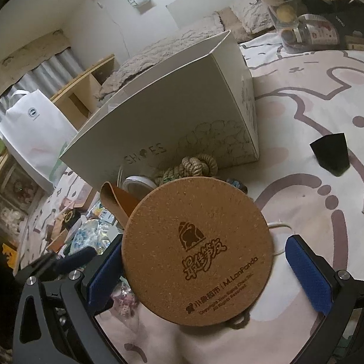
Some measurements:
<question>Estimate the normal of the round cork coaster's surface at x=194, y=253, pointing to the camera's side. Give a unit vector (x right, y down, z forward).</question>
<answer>x=0.11, y=-0.27, z=-0.96</answer>
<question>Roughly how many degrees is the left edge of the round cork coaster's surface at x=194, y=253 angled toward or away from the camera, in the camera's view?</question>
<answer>toward the camera by 10 deg</answer>
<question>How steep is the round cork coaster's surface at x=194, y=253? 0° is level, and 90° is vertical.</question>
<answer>48 deg</answer>
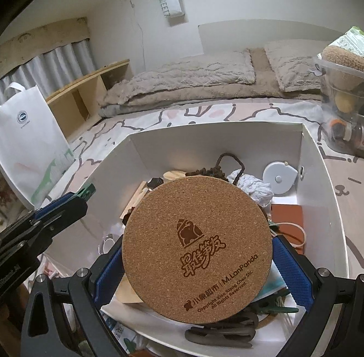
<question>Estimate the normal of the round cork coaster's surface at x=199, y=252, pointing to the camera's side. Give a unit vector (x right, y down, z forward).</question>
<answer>x=0.02, y=-0.35, z=-0.94</answer>
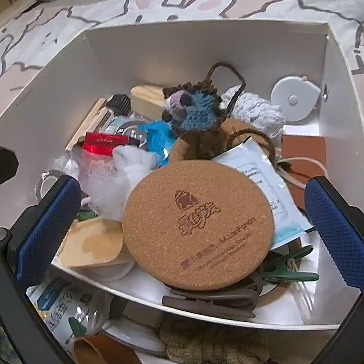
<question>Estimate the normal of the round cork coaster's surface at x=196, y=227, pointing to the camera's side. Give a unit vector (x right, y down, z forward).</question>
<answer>x=-0.02, y=-0.58, z=-0.81</answer>
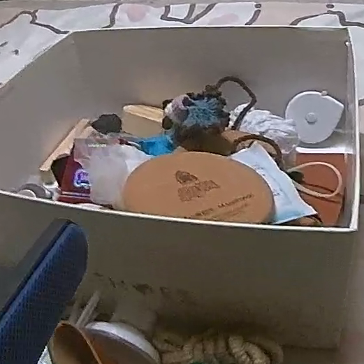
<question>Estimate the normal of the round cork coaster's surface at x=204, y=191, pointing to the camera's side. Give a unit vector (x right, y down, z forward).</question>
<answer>x=0.03, y=-0.82, z=-0.57</answer>
